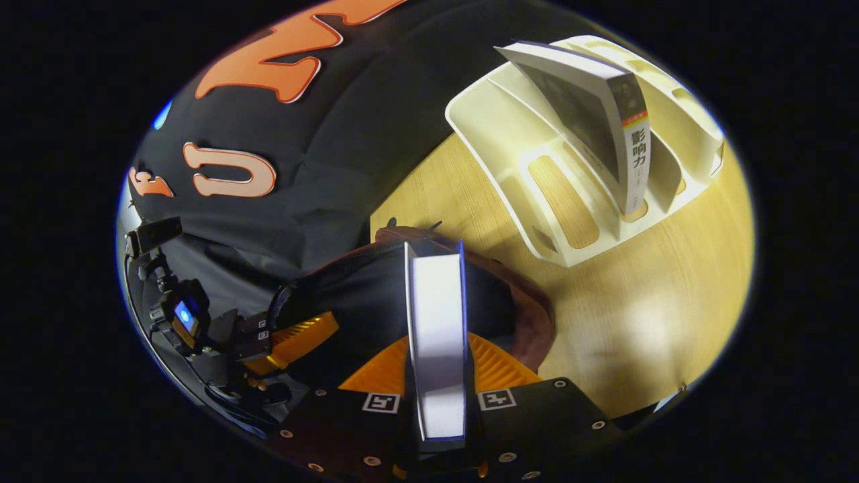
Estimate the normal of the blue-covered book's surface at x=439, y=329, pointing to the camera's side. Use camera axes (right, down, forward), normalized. x=-0.05, y=-0.28, z=-0.96
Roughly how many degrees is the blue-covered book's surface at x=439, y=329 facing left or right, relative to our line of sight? 0 degrees
